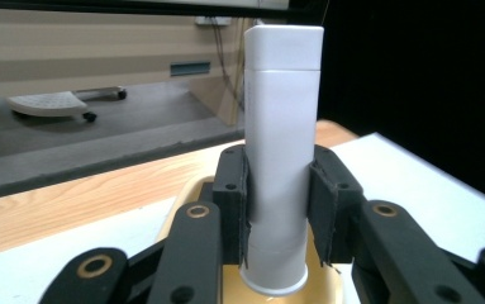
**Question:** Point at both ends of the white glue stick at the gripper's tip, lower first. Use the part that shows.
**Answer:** (274, 296) and (284, 25)

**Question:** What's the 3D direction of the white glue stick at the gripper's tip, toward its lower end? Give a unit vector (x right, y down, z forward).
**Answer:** (-0.01, 0.98, 0.22)

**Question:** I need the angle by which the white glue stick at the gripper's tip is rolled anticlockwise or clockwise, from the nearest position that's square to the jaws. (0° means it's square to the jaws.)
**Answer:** Clockwise by 1°.

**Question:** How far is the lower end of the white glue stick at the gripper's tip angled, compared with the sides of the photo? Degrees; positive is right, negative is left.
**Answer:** -2

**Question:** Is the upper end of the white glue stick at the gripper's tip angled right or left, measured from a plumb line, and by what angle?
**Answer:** Left by 8°.

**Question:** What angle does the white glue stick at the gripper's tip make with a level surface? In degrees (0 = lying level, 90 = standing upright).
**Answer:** 70°.

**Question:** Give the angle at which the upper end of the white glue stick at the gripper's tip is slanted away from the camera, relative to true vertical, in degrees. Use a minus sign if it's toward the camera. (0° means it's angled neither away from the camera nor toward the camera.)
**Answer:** 19

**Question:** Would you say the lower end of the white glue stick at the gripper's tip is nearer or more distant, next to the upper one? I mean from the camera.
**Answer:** More distant.

